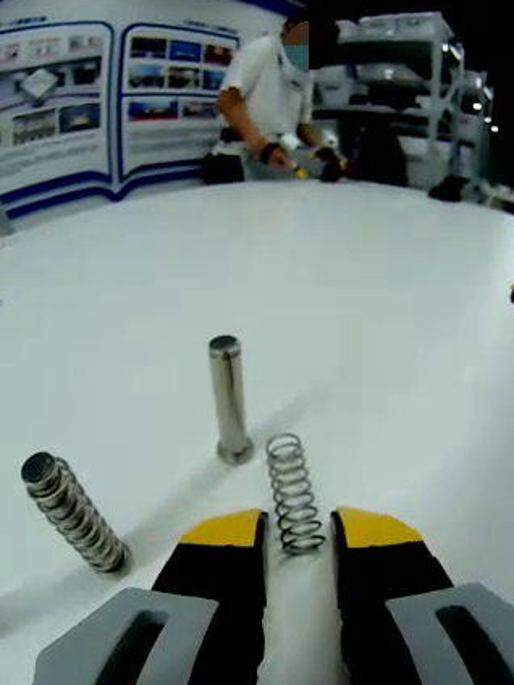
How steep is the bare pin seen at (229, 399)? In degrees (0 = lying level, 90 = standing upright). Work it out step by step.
Ends: lower (237, 462); upper (222, 335)
Axis, upper to lower (right, down, forward): [0.03, 0.84, 0.53]
Up: [-0.03, -0.85, -0.53]
Result: 89 deg.
